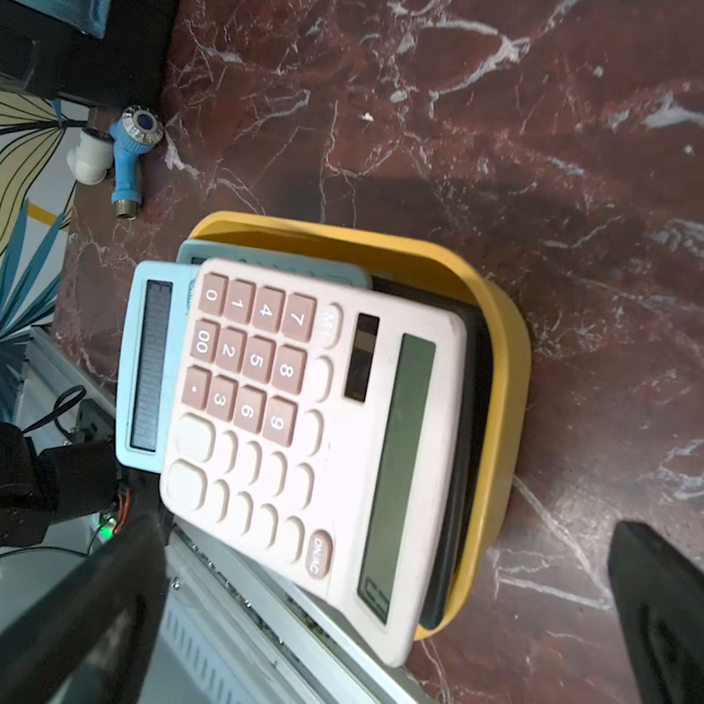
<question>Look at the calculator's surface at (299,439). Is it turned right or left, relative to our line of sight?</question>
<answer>Left</answer>
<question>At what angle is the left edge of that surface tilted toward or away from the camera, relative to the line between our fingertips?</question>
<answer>26° away</answer>
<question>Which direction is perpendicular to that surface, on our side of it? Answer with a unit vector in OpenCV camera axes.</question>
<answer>(-0.50, 0.04, -0.87)</answer>
